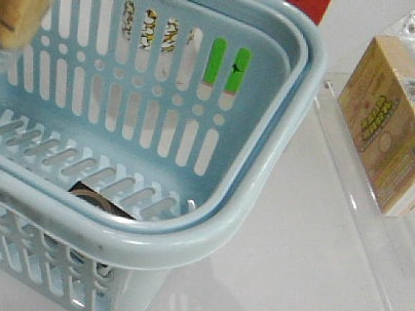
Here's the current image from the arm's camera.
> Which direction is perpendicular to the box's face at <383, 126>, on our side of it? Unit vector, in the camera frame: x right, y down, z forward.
[-0.96, -0.05, -0.27]
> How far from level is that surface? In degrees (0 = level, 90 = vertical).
90 degrees
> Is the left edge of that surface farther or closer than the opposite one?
farther
